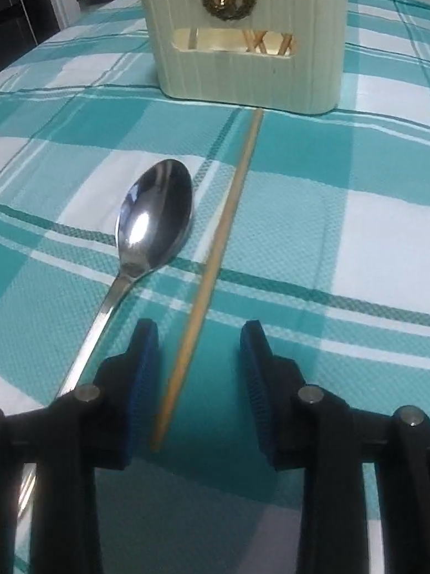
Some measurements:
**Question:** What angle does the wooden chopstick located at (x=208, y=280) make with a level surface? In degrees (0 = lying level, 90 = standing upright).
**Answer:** 0°

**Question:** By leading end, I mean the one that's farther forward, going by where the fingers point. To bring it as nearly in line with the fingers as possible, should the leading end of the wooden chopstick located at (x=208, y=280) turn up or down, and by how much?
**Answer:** turn it down by 39°

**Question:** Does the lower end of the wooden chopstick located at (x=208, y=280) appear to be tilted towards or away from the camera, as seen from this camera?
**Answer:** towards the camera

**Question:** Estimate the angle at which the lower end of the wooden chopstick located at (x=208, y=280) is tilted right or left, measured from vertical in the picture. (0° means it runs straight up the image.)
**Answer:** left by 17°

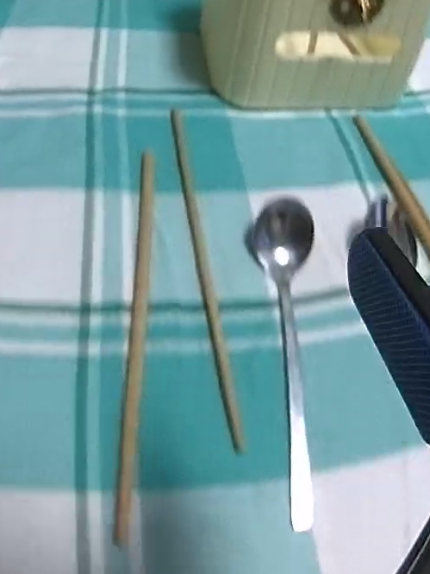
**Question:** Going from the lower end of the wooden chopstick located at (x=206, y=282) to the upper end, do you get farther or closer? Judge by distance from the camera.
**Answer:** farther

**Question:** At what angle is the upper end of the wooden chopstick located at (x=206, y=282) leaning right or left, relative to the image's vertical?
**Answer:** left by 11°

